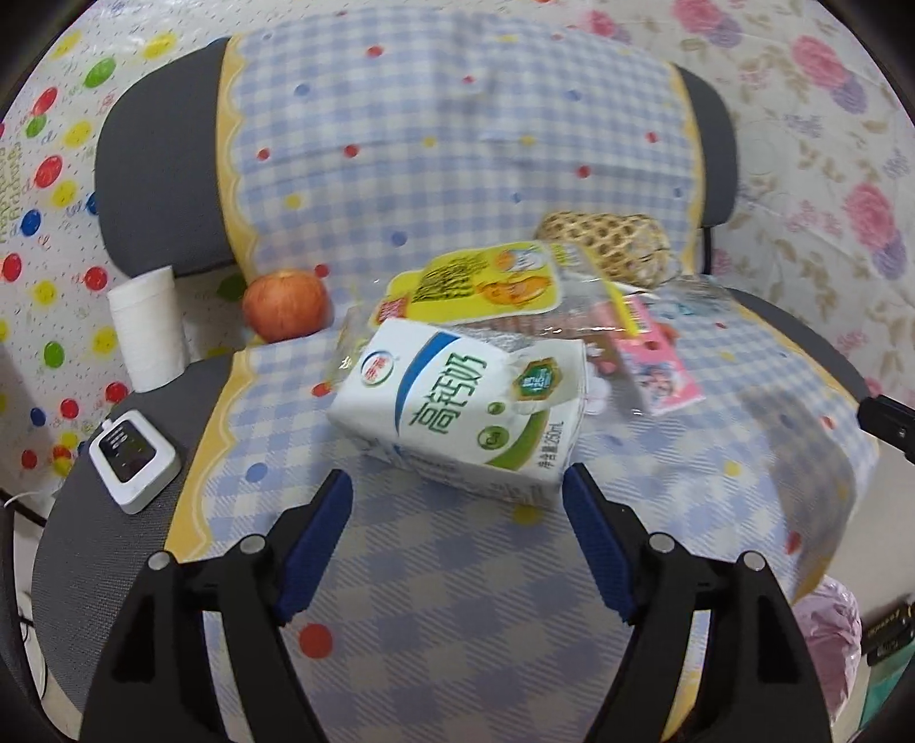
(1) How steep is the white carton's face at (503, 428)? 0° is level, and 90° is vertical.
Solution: 16°
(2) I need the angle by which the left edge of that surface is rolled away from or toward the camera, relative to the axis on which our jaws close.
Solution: 18° away from the camera
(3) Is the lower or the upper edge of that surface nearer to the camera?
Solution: The lower edge
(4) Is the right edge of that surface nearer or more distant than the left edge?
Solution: Nearer
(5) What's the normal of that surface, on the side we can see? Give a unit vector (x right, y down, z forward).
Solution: x=-0.30, y=-0.67, z=-0.68
